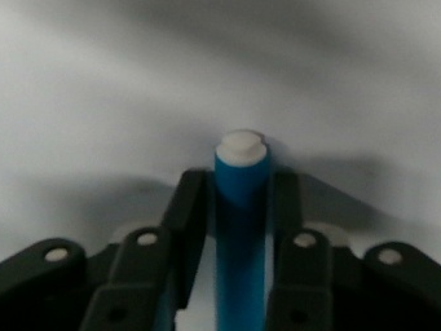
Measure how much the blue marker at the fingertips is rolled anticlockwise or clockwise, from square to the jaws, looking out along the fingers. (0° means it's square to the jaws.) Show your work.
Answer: Ends: lower (241, 330); upper (241, 131)
Axis, upper to lower (right, down, forward): x=0.02, y=0.90, z=0.43
Fingers: x=0.09, y=-0.38, z=0.92
Result: clockwise by 1°
